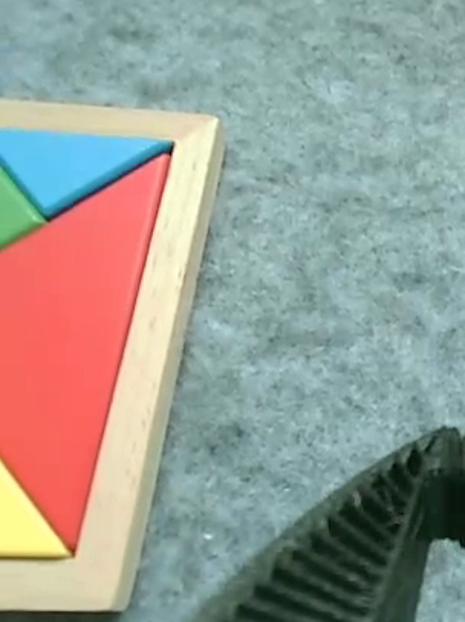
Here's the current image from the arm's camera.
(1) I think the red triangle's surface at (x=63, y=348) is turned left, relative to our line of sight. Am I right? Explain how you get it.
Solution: Normal (right, down, forward): [-0.20, -0.39, -0.90]
Result: Yep
